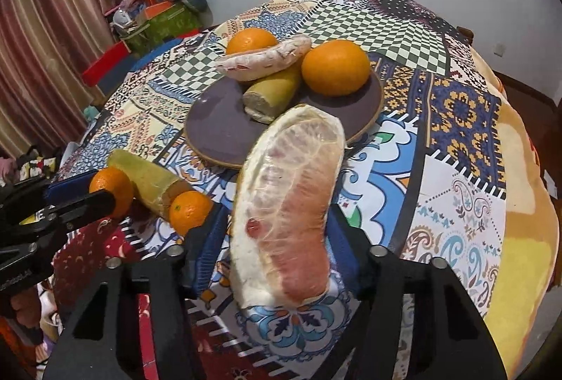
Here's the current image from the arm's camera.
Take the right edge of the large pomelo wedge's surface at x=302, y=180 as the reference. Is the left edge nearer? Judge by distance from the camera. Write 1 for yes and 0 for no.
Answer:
1
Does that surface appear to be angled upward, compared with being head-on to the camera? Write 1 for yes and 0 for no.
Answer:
1
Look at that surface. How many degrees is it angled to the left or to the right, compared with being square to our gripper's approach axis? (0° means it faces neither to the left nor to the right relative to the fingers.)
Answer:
right by 10°
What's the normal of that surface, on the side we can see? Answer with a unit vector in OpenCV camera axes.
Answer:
(0.18, -0.12, -0.98)
